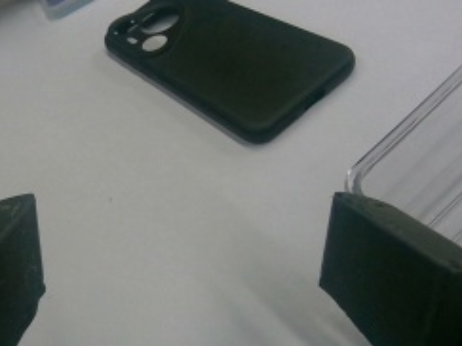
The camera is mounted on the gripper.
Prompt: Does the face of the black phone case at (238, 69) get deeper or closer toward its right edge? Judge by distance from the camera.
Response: Closer.

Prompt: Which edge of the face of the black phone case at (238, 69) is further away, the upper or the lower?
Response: The upper edge.

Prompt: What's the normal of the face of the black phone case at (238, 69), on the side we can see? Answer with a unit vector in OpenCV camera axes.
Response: [-0.16, -0.61, -0.78]

